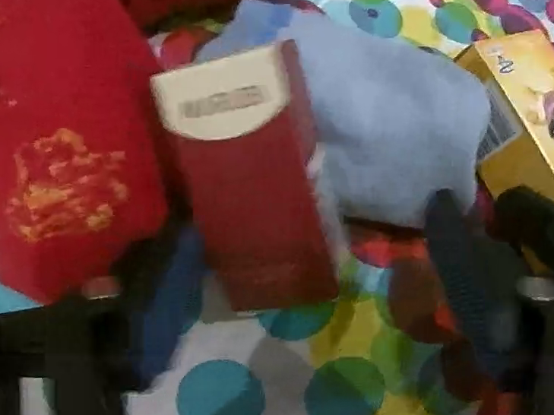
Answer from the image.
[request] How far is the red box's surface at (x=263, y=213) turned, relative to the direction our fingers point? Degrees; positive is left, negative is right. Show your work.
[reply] Normal (right, down, forward): [-0.03, 0.53, -0.85]
Fingers: [0.07, -0.53, 0.84]
Result: -3
